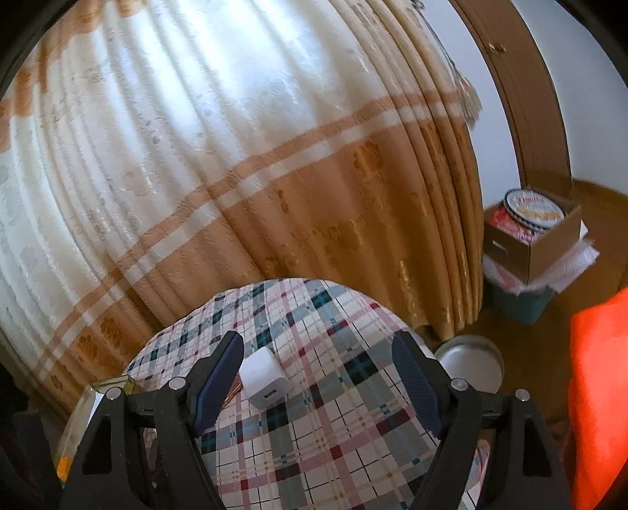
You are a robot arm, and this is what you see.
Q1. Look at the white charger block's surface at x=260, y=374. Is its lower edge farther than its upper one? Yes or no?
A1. no

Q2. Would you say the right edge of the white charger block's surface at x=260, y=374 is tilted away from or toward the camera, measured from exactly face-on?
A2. toward the camera

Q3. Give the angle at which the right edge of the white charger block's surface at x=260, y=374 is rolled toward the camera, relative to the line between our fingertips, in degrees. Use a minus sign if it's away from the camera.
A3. 26

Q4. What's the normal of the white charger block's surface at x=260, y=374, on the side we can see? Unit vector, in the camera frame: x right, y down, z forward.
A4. [-0.44, -0.81, -0.39]

